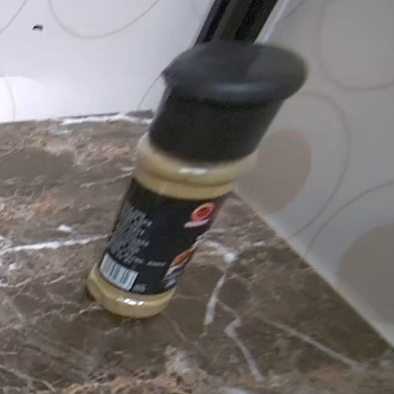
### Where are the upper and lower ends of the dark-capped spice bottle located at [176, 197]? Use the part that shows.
[249, 42] and [121, 315]

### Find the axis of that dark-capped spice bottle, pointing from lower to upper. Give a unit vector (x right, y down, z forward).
[0.30, -0.84, -0.46]

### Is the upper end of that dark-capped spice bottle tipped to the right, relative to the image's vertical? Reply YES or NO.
YES

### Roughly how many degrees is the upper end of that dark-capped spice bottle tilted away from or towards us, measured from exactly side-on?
towards by 29 degrees

